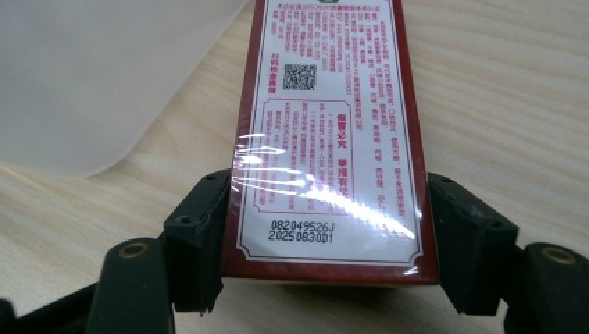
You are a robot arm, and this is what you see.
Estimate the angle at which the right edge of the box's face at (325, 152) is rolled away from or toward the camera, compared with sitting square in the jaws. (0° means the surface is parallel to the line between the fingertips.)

3 degrees toward

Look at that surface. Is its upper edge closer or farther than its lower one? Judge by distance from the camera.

Farther

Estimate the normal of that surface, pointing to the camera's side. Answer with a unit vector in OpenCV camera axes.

[-0.04, -0.38, -0.92]

